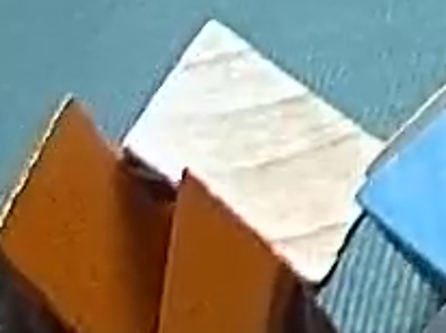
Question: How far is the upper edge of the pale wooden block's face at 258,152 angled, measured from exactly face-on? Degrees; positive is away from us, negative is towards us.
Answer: 22

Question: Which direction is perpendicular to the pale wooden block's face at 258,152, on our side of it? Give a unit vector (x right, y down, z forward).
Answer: (0.17, -0.35, -0.92)

